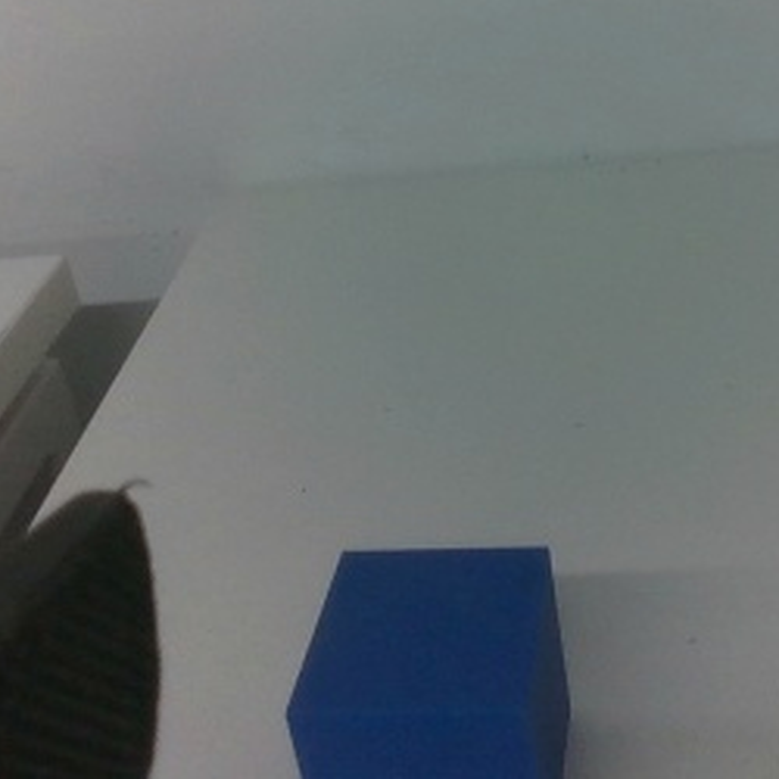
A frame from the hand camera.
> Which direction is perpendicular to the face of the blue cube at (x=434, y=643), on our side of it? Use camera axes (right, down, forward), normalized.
[-0.17, -0.80, -0.57]
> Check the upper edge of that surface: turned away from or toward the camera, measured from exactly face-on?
Away.
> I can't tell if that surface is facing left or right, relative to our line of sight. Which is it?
Left.
